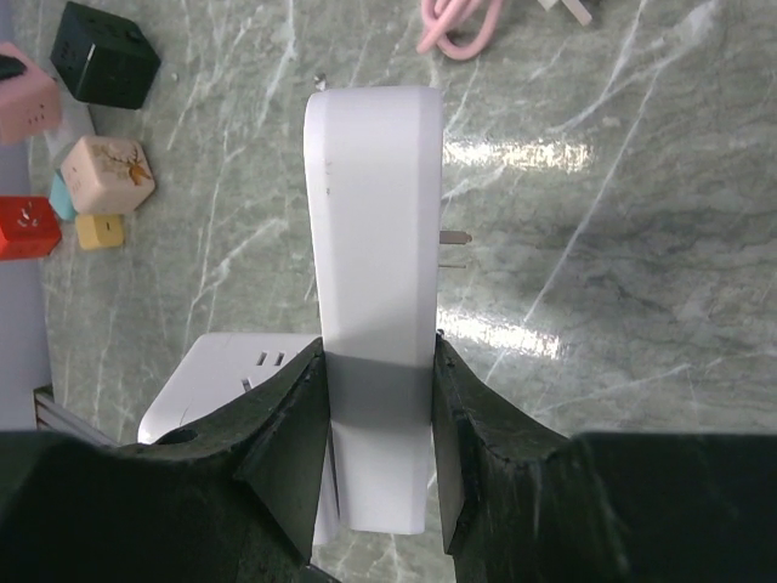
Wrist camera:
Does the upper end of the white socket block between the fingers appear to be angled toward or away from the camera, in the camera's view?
Toward the camera.

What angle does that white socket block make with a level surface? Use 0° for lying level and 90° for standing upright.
15 degrees.

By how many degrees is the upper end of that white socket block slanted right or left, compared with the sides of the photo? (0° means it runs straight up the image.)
1 degree left.

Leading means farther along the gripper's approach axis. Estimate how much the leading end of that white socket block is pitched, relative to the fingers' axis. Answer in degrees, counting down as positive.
-68

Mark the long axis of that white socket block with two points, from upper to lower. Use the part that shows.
(376, 86) and (380, 534)

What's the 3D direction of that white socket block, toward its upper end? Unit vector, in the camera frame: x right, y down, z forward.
[0.00, -0.88, -0.48]

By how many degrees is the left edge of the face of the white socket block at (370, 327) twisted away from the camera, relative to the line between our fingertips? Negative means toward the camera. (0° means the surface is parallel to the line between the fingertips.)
4

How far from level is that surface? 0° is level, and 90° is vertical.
33 degrees.

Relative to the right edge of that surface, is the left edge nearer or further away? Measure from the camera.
Further away.

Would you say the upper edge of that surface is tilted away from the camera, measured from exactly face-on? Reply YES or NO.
NO

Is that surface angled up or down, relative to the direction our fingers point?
Up.

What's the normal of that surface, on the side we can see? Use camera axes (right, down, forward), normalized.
[-0.09, 0.48, -0.87]

